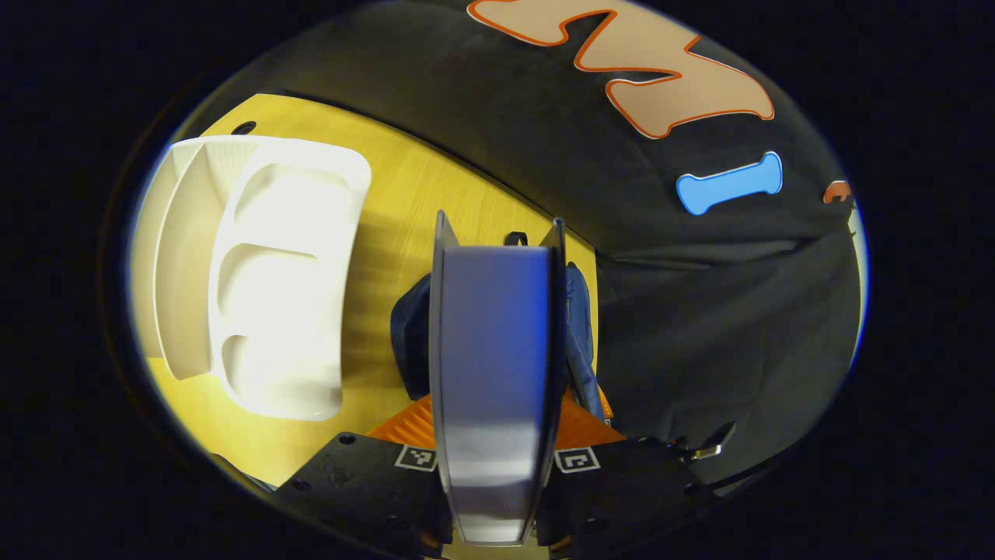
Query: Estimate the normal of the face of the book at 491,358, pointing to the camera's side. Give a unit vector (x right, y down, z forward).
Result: x=0.05, y=-0.14, z=-0.99
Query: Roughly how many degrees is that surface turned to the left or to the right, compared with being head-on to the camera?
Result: 2 degrees right
